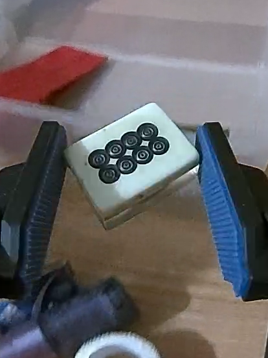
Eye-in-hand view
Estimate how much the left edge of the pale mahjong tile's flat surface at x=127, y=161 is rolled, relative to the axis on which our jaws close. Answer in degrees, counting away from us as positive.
7
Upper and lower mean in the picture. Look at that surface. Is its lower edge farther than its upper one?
Nope.
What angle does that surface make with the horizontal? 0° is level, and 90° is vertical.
15 degrees.
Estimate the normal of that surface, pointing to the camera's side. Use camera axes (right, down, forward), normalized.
[-0.10, -0.36, -0.93]
